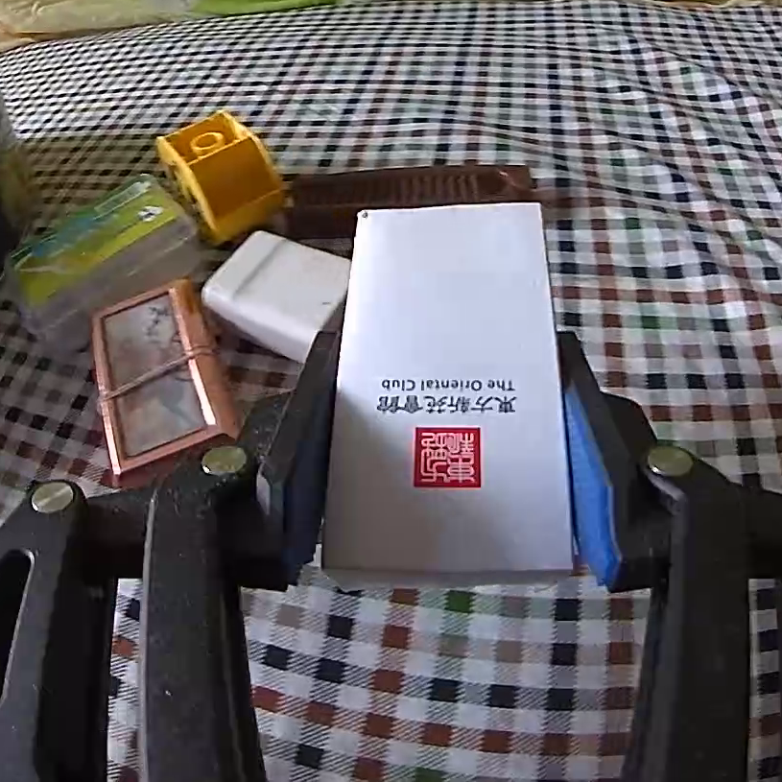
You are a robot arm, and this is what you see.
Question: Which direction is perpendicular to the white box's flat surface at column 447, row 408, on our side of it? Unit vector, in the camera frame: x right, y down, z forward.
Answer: [-0.11, -0.40, -0.91]

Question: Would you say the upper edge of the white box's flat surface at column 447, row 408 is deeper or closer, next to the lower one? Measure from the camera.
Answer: deeper

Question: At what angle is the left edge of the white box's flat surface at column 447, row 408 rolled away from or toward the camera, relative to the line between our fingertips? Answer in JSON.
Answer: {"direction": "away", "degrees": 3}

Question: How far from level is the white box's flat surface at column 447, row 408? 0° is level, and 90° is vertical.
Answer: 9 degrees

